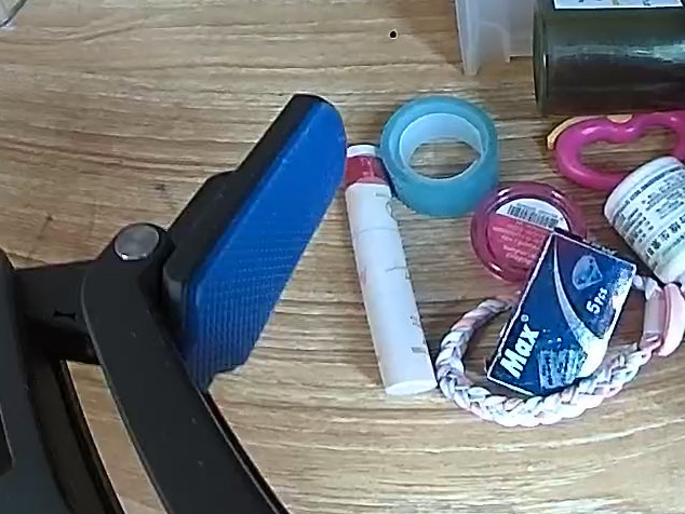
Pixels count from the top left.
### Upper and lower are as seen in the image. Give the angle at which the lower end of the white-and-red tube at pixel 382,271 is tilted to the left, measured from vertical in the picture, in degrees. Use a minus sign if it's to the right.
-13

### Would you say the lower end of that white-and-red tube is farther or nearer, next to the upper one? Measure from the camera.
Nearer.

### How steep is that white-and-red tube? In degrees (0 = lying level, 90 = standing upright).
1°.

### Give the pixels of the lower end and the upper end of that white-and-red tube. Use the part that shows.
414,396 and 358,144

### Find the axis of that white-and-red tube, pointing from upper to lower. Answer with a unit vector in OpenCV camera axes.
x=0.12, y=0.91, z=-0.41

